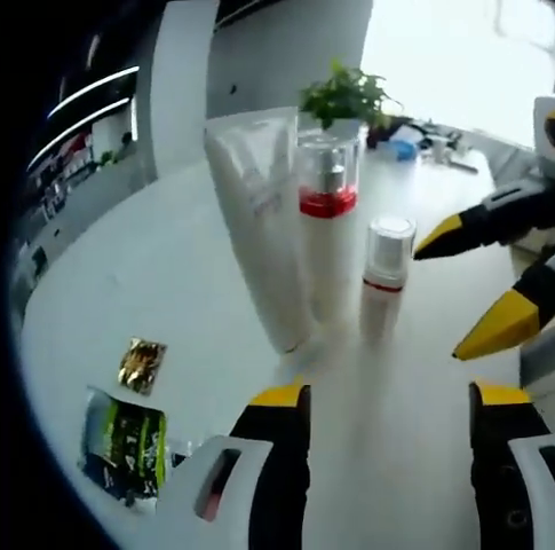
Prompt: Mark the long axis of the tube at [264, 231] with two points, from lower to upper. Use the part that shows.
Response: [292, 351] and [254, 110]

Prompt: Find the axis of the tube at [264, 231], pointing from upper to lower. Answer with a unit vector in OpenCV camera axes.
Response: [0.17, 0.79, 0.58]

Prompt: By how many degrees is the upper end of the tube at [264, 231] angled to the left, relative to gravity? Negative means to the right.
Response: 0

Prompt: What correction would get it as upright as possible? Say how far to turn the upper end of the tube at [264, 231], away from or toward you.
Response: turn it 3 deg toward me

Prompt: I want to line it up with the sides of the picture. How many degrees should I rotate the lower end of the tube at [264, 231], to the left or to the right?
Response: turn it 9 deg left

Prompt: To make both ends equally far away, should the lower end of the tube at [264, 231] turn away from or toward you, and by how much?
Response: turn it 33 deg toward me

